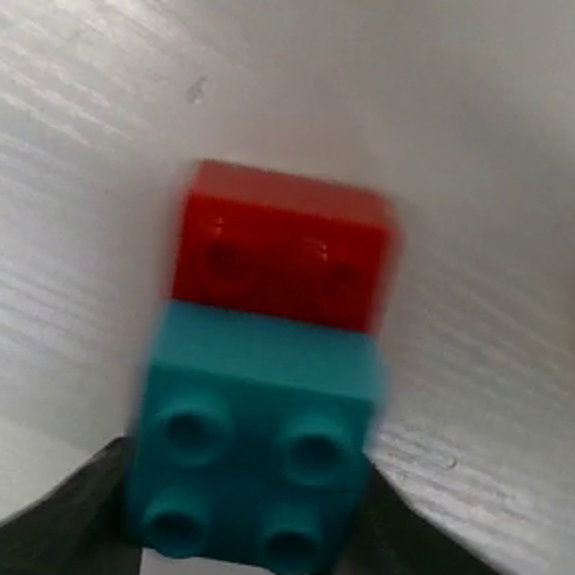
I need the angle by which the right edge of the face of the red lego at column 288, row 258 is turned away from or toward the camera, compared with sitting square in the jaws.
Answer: 1 deg toward the camera
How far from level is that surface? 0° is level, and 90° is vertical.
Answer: 2 deg
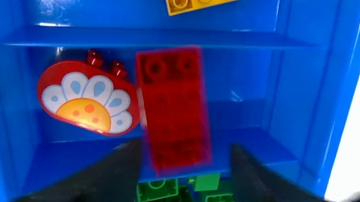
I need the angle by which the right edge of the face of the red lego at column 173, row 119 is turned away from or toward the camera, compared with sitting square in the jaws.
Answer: 14 deg away from the camera
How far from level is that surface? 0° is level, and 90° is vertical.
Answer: 13 deg
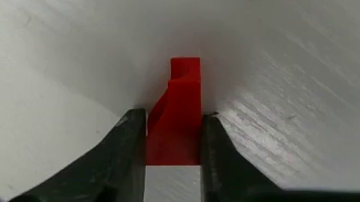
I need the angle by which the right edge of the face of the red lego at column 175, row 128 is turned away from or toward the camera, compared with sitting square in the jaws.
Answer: 4 deg toward the camera
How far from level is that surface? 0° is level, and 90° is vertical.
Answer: 10 deg
